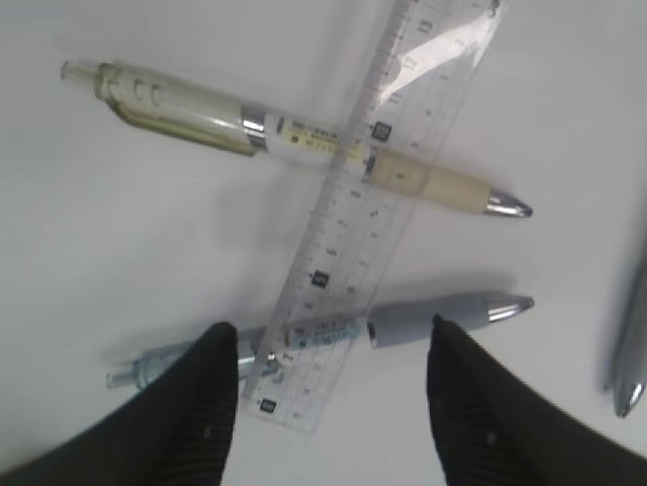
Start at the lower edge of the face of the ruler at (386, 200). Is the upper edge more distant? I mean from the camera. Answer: No
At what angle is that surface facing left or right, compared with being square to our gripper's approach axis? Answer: 0 deg
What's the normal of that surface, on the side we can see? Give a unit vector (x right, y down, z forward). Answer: (-0.01, 0.32, -0.95)
